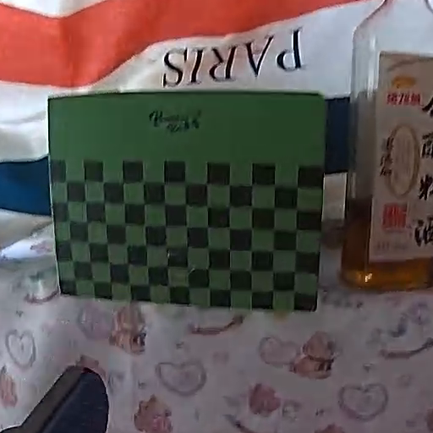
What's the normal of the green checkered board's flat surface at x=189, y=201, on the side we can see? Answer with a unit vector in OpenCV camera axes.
(-0.17, 0.27, -0.95)
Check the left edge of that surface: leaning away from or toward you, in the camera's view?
Away
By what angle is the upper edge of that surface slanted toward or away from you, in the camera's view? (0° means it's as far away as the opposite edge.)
Toward by 14°
